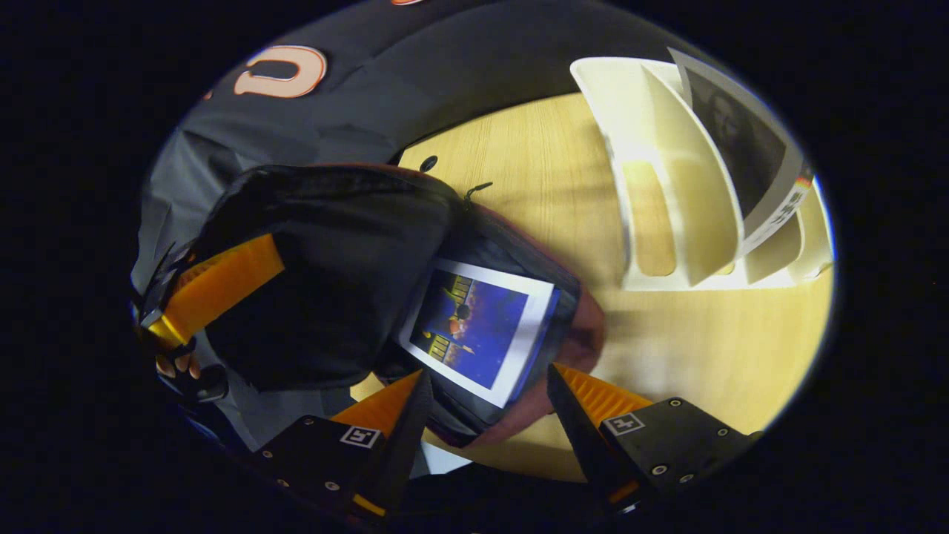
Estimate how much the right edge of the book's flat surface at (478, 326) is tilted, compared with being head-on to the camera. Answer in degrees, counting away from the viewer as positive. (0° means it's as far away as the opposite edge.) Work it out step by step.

Normal (right, down, forward): [-0.55, -0.19, -0.81]
Result: -33

